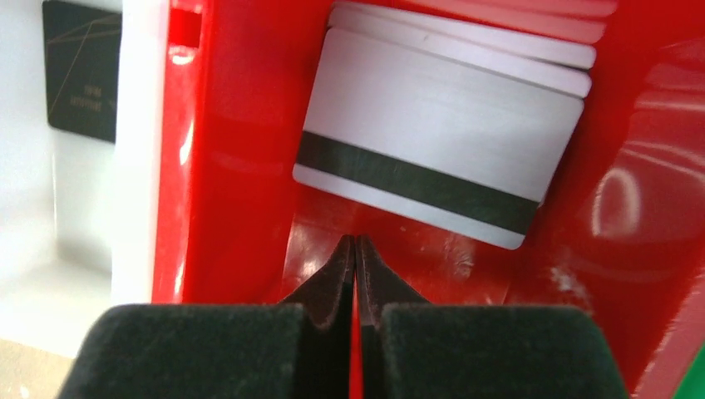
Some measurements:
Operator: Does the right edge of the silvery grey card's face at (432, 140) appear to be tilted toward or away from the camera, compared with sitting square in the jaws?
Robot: Toward
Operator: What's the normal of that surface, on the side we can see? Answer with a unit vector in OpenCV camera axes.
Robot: x=-0.17, y=0.20, z=-0.97
